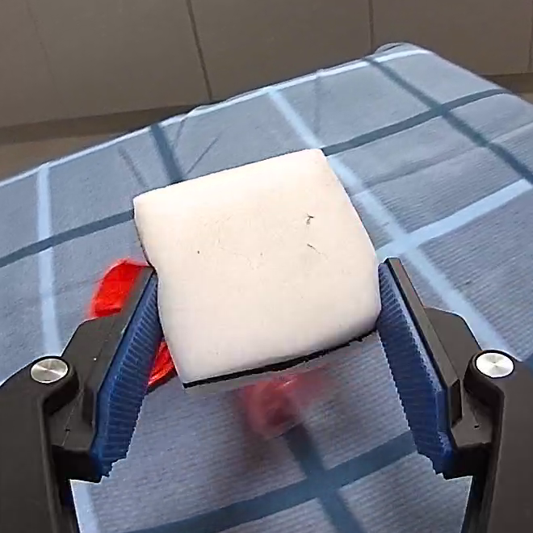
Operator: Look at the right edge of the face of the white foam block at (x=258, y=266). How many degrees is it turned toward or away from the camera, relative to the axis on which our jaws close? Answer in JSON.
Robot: {"direction": "away", "degrees": 2}
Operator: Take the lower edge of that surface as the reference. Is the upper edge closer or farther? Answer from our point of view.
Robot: farther
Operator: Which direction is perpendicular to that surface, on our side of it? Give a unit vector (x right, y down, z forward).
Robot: (0.04, -0.43, -0.90)
